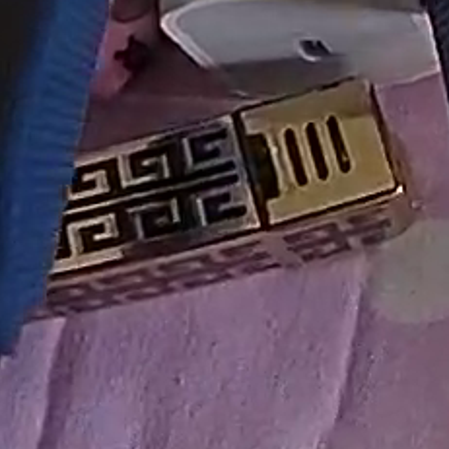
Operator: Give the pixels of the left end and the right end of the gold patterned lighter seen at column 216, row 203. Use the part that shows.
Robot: column 30, row 253 and column 398, row 144
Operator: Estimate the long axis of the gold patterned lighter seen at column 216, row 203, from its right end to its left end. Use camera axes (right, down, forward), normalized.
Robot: (-0.94, 0.30, 0.17)
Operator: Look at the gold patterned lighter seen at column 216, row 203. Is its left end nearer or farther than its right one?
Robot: farther
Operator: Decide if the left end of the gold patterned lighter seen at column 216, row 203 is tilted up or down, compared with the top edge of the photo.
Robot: down
